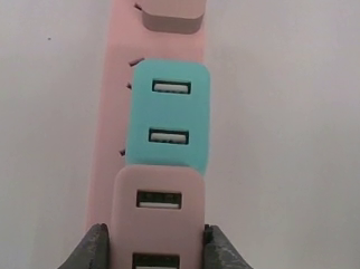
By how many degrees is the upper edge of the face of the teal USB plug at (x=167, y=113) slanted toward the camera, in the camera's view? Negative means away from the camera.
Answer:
-22
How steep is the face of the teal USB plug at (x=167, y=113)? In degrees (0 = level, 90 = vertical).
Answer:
4 deg
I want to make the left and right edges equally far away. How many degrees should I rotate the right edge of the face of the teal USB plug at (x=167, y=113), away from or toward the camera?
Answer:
turn it 2 deg toward the camera
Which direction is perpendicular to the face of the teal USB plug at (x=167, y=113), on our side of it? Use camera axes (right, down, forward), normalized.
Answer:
[0.06, -0.34, -0.94]
